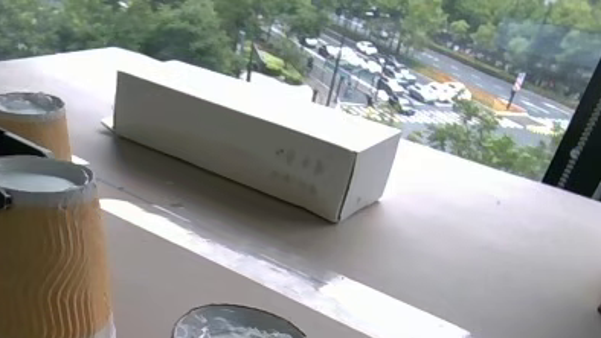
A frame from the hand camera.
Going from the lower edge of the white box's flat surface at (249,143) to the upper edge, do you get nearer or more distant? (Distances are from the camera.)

Nearer.

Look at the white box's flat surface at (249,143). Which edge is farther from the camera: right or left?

The left edge.

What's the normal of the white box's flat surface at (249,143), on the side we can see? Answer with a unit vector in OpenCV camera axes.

(-0.49, 0.19, -0.85)

